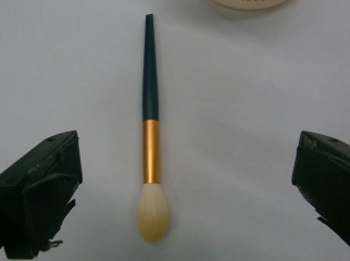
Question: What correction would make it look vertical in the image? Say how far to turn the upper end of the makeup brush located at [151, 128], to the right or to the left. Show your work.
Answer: Ends: upper [149, 14]; lower [153, 242]
Result: turn it 1° right

